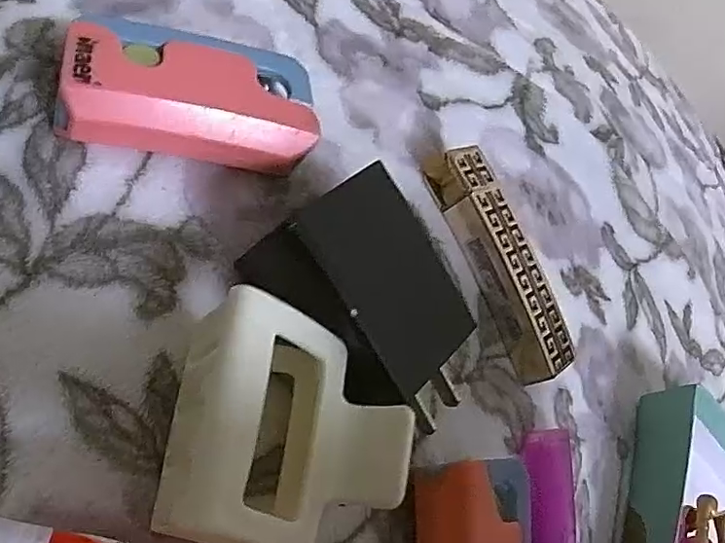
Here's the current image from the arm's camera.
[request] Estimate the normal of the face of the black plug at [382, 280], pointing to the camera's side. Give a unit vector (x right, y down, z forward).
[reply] [0.60, -0.27, -0.75]
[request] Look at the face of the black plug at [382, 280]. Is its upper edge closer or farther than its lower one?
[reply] farther
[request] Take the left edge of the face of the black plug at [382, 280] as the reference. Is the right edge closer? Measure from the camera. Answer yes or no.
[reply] no
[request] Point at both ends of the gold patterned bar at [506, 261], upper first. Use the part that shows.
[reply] [445, 150] and [557, 377]
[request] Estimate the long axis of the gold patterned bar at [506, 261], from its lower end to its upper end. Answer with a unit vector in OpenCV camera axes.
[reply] [-0.46, -0.88, 0.09]
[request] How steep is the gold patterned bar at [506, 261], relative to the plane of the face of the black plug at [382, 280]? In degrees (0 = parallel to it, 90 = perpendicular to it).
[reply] 6 degrees
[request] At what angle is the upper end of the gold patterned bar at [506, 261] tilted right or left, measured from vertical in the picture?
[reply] left by 26 degrees
